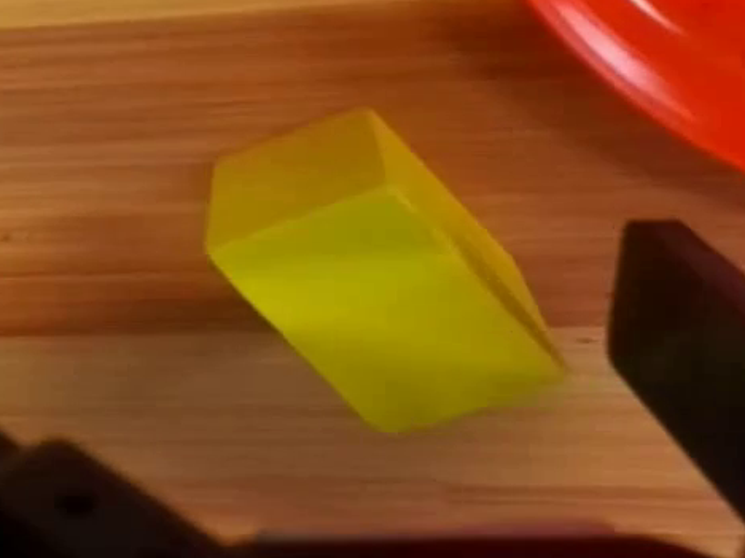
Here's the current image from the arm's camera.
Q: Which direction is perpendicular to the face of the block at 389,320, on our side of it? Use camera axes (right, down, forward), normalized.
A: x=0.08, y=0.57, z=-0.81
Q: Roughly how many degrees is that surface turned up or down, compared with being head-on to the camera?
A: down by 37°
